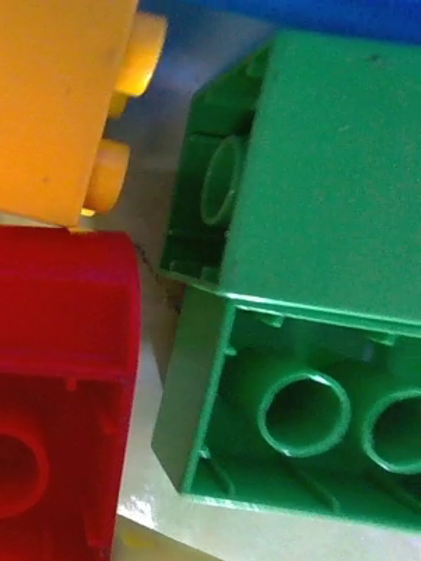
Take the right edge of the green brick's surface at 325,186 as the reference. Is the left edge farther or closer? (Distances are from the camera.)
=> Closer
